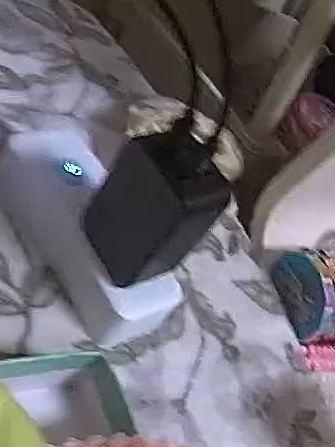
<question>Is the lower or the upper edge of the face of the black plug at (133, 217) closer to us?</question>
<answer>Upper</answer>
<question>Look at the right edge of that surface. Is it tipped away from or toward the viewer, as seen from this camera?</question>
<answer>Toward</answer>
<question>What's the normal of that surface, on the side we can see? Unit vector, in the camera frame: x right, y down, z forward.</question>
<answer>(-0.66, 0.23, -0.72)</answer>
